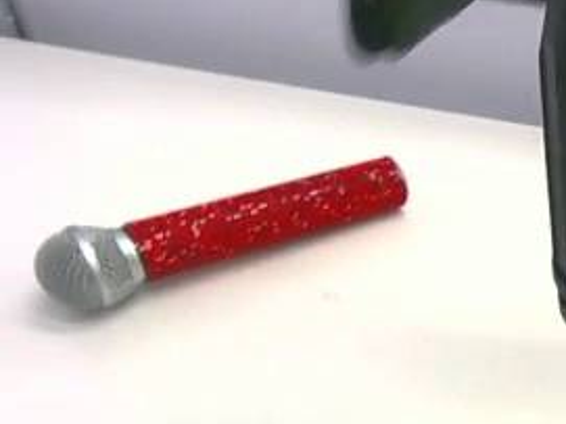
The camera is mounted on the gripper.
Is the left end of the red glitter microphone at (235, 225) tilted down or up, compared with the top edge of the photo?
down
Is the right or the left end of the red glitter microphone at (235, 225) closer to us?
the left end
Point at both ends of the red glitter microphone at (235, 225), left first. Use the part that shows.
(39, 282) and (402, 177)
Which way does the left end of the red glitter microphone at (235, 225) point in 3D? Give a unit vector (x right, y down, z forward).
[-0.89, 0.31, -0.33]
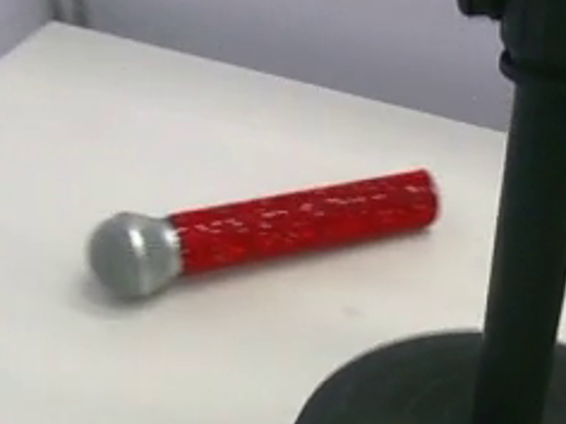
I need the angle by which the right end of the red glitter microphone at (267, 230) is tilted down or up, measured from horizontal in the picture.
up by 11 degrees
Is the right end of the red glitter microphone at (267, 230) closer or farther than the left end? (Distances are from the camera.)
farther
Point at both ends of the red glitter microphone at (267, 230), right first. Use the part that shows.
(438, 197) and (90, 266)
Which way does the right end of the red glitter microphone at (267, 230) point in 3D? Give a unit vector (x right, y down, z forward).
[0.91, -0.19, 0.36]
